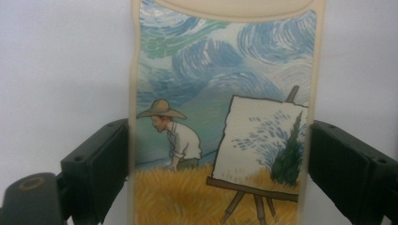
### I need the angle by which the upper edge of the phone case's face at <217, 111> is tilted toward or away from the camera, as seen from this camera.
Toward the camera by 2°

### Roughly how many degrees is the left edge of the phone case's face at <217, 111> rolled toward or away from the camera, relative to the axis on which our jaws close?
Toward the camera by 1°

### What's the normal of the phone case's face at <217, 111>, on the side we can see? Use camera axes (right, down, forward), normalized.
x=0.02, y=0.03, z=-1.00

